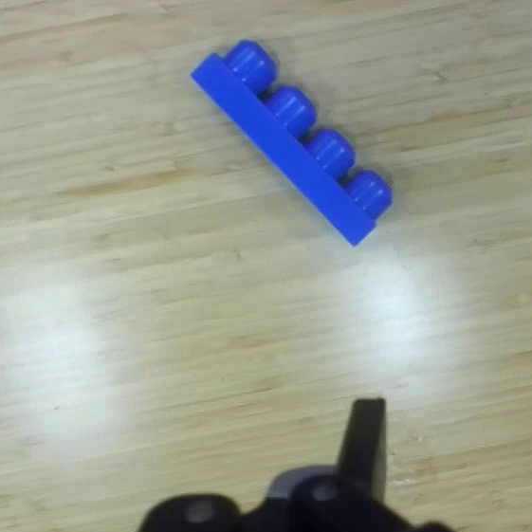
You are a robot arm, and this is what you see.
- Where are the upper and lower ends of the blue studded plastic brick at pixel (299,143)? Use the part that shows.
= (215,49) and (374,228)
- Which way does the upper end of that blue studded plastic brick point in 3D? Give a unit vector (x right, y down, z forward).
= (-0.68, -0.74, 0.04)
